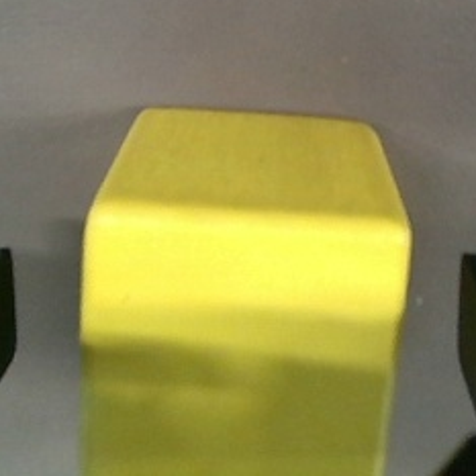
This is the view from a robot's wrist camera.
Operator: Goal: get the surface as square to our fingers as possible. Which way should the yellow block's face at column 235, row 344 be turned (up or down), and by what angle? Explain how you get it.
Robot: Normal (right, down, forward): [-0.05, 0.43, -0.90]
Fingers: [0.06, -0.41, 0.91]
Result: Turn it 1° up
